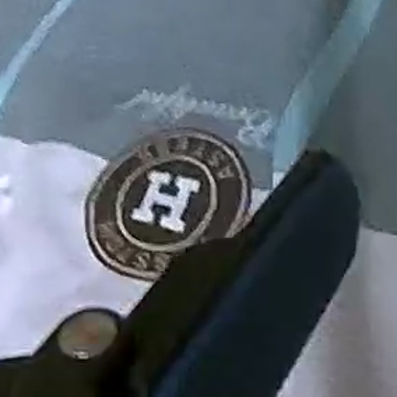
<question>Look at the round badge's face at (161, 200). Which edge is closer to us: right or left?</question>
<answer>Right.</answer>
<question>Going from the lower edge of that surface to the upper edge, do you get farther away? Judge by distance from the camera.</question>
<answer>Yep.</answer>
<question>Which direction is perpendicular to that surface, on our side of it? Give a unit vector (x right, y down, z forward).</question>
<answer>(-0.32, -0.58, -0.75)</answer>
